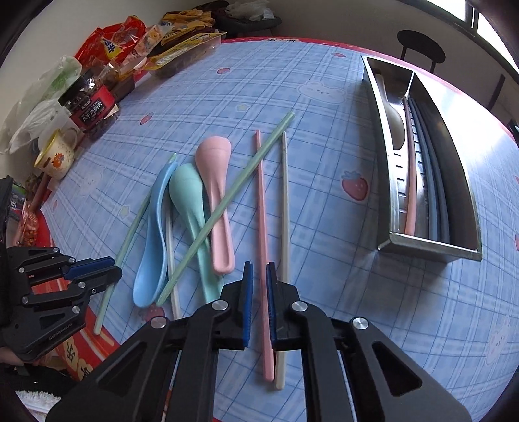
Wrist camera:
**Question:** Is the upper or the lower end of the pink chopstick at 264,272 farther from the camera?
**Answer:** the upper end

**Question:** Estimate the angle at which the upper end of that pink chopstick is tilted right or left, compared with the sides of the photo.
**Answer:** 2° left

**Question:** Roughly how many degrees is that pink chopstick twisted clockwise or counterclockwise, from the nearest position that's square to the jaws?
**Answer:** 2° counterclockwise

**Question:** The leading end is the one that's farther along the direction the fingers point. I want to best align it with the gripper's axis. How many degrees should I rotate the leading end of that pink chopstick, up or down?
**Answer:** turn it 52° down

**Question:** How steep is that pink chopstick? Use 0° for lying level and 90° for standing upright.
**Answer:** 1°

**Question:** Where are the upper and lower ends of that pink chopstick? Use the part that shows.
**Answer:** 259,161 and 267,381

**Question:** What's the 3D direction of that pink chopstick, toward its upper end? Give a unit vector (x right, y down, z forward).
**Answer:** [-0.03, -0.91, 0.42]

